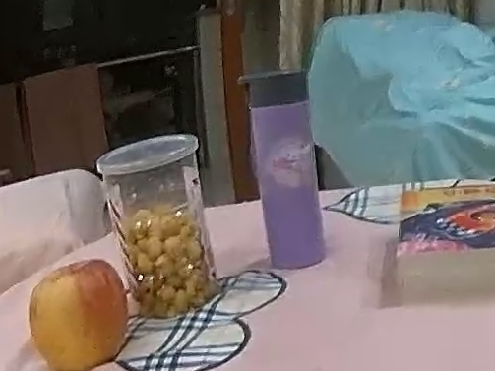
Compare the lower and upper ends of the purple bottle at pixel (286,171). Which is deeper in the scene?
Lower

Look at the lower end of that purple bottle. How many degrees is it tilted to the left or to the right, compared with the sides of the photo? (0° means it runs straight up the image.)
7 deg right

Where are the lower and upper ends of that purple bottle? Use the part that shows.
(301,268) and (276,72)

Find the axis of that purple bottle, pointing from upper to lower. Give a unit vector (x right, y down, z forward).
x=0.16, y=0.98, z=0.15

